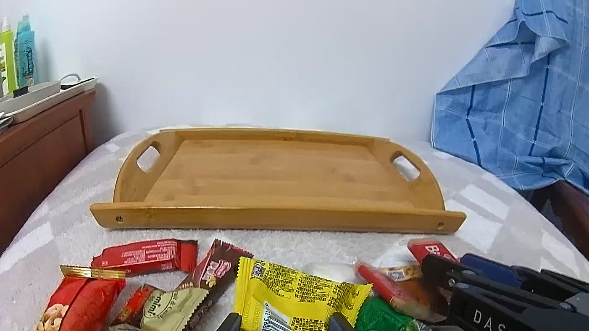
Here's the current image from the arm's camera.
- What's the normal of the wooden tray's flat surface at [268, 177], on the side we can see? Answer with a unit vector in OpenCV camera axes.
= (0.08, -0.93, -0.36)
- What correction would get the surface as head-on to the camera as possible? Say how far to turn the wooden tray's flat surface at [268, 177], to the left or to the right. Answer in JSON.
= {"turn": "left", "degrees": 6}
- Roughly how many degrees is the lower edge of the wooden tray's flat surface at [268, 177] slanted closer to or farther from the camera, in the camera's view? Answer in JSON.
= {"direction": "closer", "degrees": 66}
